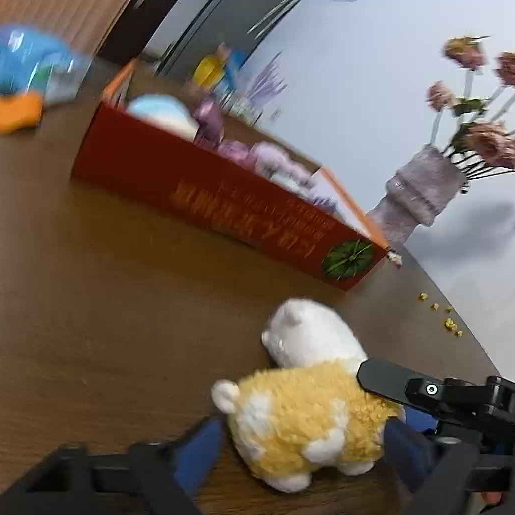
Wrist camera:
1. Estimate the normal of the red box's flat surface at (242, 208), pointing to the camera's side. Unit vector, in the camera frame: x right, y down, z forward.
x=0.18, y=0.65, z=-0.74
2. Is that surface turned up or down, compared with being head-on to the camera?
Down.
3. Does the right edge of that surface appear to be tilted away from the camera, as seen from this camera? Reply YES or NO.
YES
